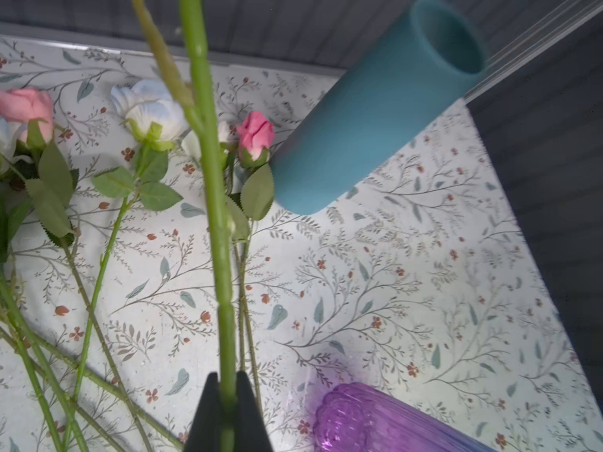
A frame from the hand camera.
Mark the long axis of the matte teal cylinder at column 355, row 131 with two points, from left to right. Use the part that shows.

column 279, row 203 and column 469, row 24

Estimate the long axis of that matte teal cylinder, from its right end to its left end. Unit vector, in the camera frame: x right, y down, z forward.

[-0.55, 0.37, 0.75]

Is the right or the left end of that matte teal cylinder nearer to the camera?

Right.

